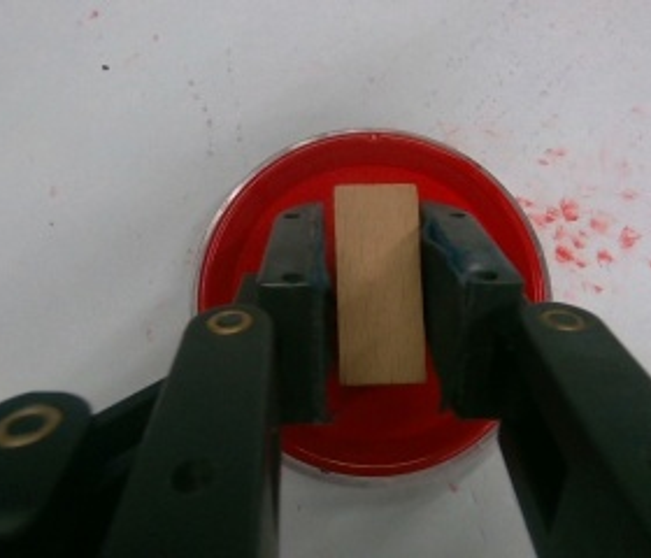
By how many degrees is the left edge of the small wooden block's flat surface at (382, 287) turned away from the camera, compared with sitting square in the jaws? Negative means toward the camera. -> -1
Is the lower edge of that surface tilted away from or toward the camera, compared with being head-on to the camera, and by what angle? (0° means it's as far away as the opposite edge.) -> 3 degrees toward
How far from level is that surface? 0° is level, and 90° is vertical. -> 6 degrees
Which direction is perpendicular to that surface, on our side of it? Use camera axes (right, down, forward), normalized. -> x=-0.02, y=-0.06, z=-1.00
